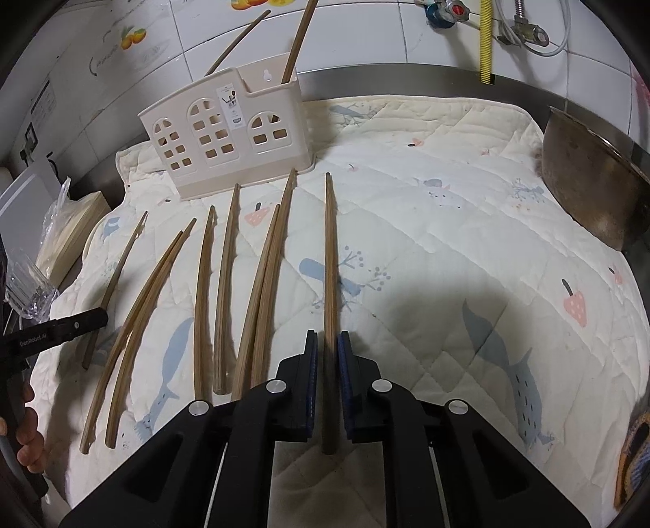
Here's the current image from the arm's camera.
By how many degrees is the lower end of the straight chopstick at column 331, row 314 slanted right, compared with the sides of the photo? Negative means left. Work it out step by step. Ends: lower column 330, row 454; upper column 330, row 172
Result: 0
